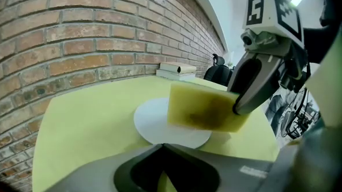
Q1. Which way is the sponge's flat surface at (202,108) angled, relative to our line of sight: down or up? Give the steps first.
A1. Normal (right, down, forward): (-0.12, 0.39, -0.91)
Result: Down.

